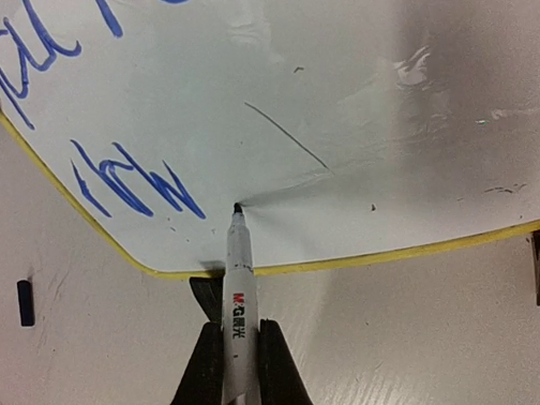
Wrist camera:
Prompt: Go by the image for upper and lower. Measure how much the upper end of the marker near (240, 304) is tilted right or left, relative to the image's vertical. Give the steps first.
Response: Ends: upper (238, 204); lower (242, 404)
Result: left by 1°

